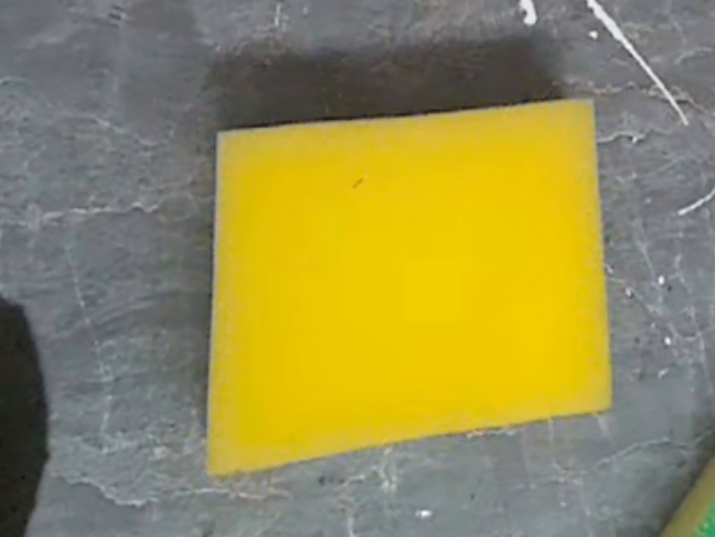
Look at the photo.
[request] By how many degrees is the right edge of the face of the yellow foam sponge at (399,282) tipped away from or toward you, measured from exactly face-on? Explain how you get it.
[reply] Normal (right, down, forward): x=0.10, y=0.07, z=-0.99
Result: away by 8°
